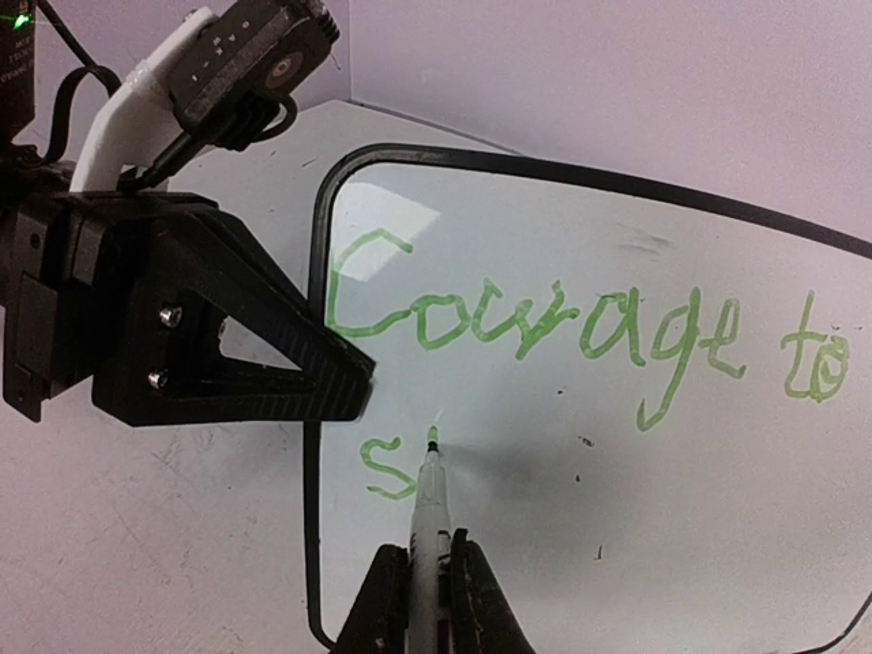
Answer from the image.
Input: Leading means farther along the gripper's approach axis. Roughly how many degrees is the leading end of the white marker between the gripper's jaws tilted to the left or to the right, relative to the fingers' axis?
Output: 2° right
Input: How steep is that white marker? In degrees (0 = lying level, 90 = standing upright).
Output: 35°
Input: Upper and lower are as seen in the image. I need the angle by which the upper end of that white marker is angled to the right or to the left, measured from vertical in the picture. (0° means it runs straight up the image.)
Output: 1° right
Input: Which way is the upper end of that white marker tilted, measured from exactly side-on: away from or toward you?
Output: away
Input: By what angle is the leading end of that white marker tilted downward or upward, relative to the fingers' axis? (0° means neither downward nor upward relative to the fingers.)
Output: 15° down
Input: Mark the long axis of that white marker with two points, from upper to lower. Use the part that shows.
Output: (432, 442) and (427, 653)
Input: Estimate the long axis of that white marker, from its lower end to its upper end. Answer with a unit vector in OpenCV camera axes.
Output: (0.00, -0.19, 0.98)
